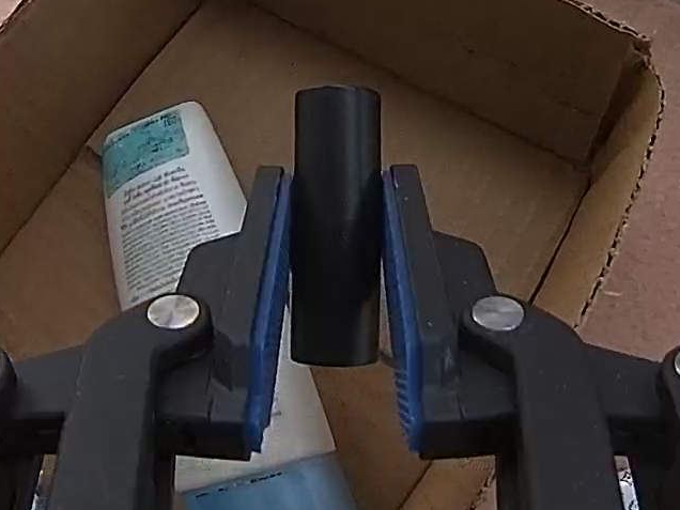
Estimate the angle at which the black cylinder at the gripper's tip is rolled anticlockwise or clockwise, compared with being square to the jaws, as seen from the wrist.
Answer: 2 deg clockwise
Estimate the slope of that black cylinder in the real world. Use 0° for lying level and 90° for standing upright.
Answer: 13 deg
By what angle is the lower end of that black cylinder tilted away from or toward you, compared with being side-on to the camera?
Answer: 4 deg toward me
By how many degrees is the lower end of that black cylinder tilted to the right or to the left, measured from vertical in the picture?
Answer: 2 deg to the left
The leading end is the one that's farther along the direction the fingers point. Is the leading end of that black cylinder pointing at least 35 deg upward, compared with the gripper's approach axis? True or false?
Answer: true
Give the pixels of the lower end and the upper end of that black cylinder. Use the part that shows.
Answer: (x=330, y=368) and (x=340, y=84)
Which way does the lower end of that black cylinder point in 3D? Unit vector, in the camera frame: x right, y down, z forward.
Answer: [-0.03, 1.00, -0.02]
